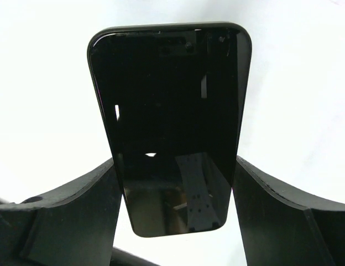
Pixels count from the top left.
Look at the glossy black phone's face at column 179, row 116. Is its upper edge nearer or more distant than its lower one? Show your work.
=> Normal (right, down, forward): (0.02, 0.46, -0.89)
Result: nearer
